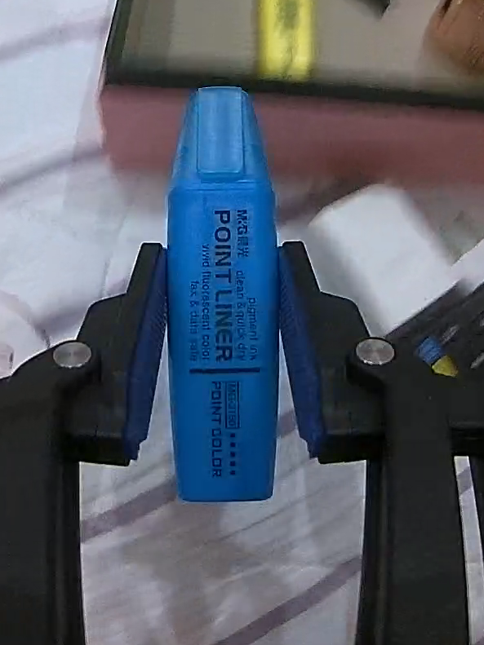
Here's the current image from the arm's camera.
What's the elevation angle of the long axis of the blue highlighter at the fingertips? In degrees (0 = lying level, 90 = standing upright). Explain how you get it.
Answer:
Ends: upper (221, 87); lower (225, 503)
Axis, lower to upper (right, down, forward): (-0.02, -1.00, 0.01)
Up: (0.13, -0.23, -0.96)
Result: 13 degrees.
